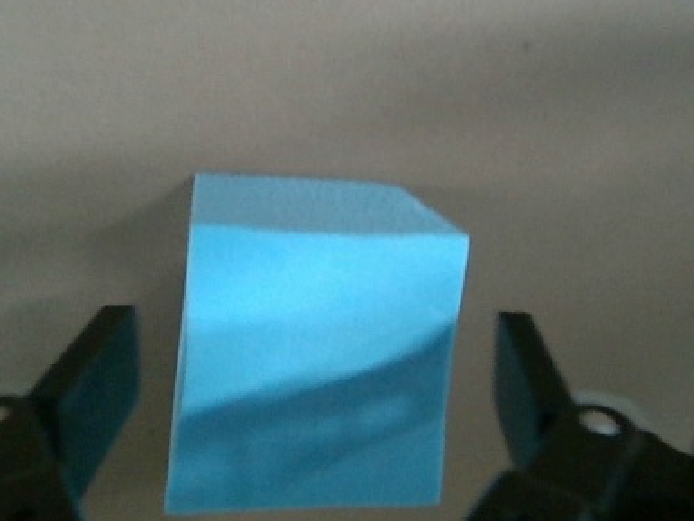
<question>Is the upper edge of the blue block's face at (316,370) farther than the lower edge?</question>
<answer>no</answer>
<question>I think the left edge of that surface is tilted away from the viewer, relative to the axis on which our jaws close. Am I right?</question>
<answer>no</answer>
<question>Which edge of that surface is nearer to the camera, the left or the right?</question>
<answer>the left edge</answer>
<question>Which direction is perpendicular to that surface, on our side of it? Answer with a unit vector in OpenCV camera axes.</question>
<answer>x=0.22, y=0.22, z=-0.95</answer>
